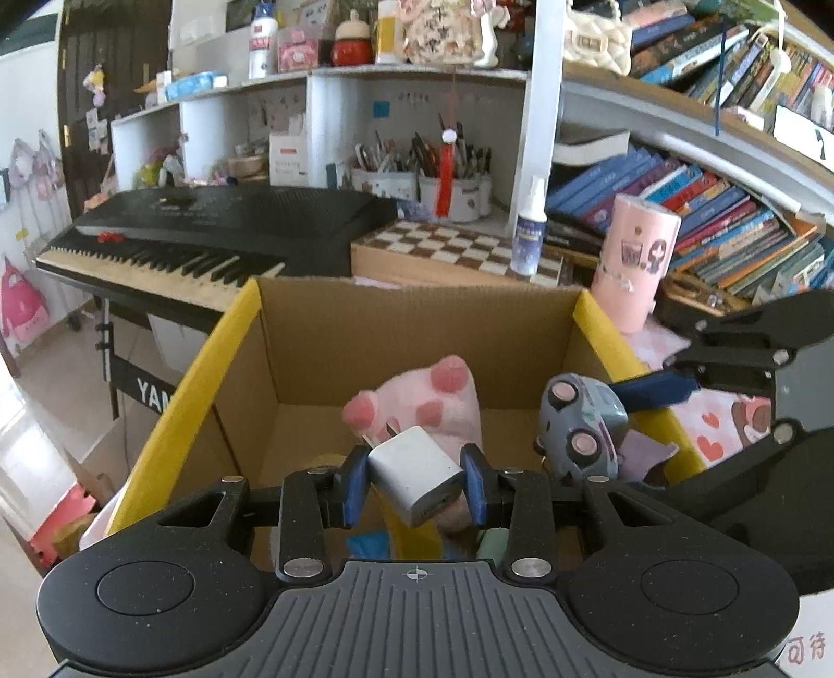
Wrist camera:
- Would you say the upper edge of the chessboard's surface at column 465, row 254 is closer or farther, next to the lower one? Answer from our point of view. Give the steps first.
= Normal (right, down, forward): (0.05, -0.82, -0.57)
Result: farther
